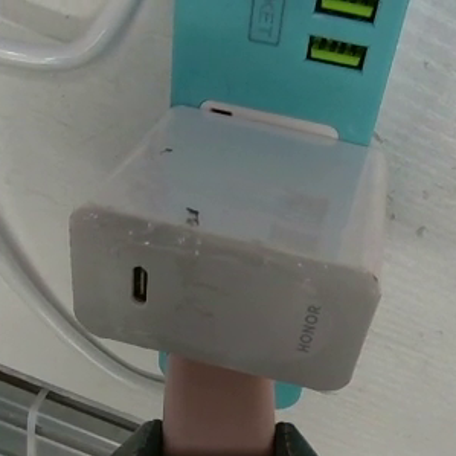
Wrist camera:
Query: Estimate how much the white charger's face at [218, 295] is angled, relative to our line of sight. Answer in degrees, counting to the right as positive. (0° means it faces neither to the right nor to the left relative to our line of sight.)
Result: -16
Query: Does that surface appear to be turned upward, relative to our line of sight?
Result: no
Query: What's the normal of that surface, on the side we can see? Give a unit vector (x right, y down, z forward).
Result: (-0.22, 0.43, -0.88)
